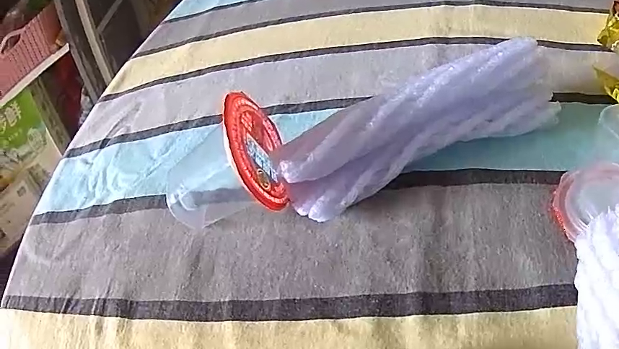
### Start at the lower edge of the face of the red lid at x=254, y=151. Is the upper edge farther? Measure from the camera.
Yes

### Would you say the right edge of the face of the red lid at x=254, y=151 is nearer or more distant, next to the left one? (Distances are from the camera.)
More distant

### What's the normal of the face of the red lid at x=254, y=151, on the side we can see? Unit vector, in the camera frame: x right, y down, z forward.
x=0.85, y=-0.42, z=-0.32

